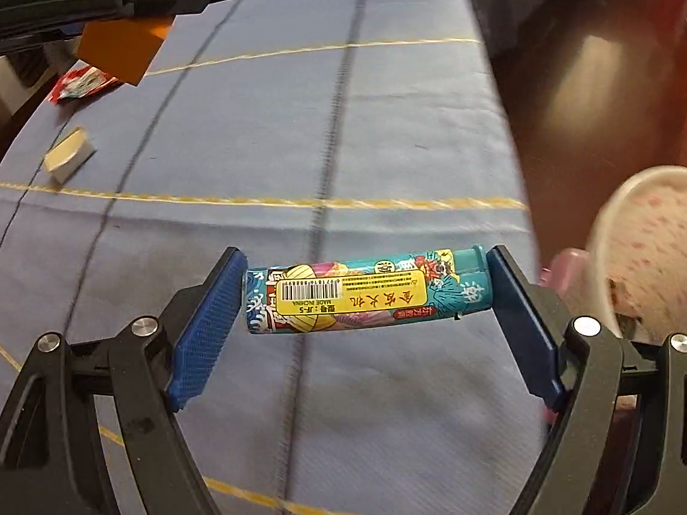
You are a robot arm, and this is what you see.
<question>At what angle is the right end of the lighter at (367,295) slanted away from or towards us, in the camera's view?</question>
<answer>0°</answer>
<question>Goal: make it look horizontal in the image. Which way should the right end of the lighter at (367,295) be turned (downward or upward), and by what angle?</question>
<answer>Turn it 6° down</answer>
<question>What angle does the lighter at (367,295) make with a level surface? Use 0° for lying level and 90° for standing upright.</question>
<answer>6°</answer>
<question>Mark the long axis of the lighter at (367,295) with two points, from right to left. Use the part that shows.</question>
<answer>(491,275) and (242,303)</answer>
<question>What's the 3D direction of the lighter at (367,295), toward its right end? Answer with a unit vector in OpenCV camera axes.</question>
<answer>(0.99, -0.10, -0.05)</answer>
